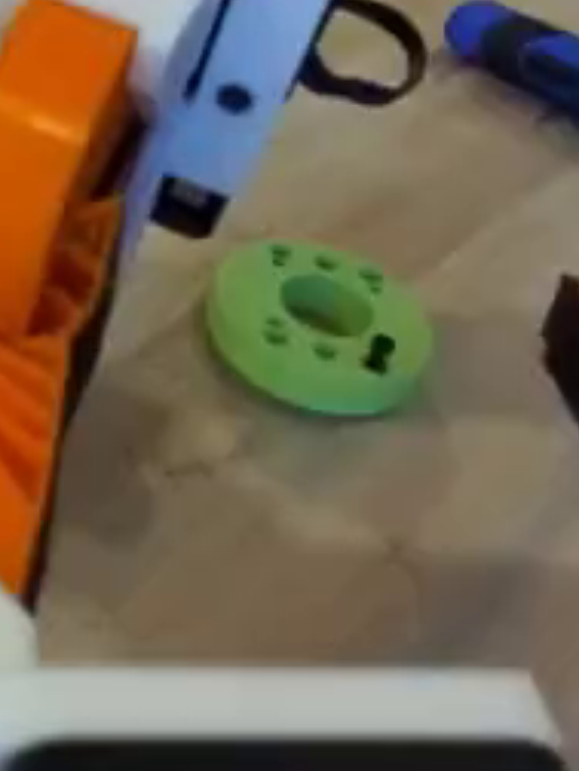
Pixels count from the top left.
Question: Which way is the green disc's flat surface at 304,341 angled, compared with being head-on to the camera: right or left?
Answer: right

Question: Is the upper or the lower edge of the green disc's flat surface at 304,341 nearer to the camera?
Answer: lower

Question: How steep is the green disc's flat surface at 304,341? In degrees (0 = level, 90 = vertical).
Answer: 1 degree

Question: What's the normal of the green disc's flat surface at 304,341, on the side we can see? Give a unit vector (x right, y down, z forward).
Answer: [0.30, -0.70, -0.64]

